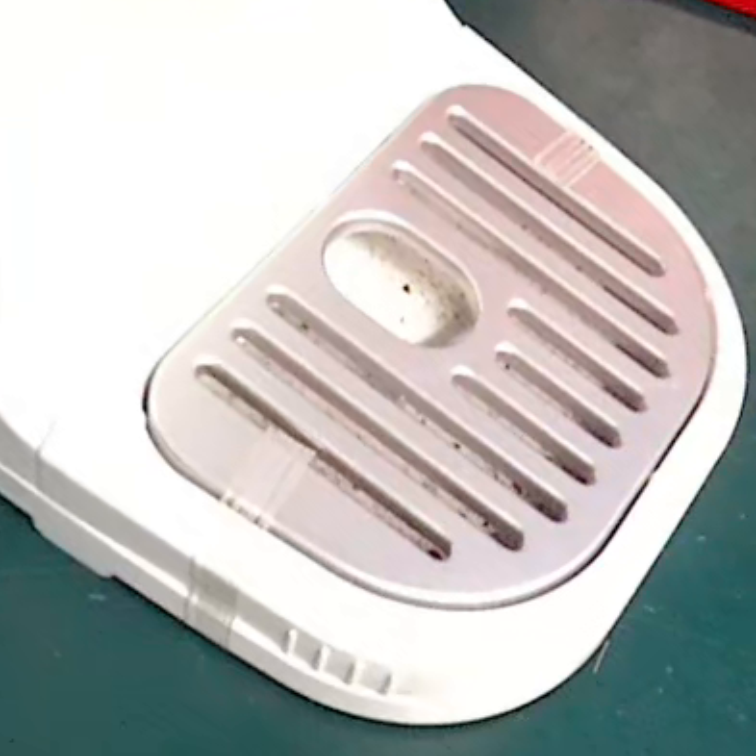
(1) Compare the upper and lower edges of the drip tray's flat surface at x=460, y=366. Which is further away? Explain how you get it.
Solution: Normal (right, down, forward): (0.18, -0.52, -0.83)
Result: Upper
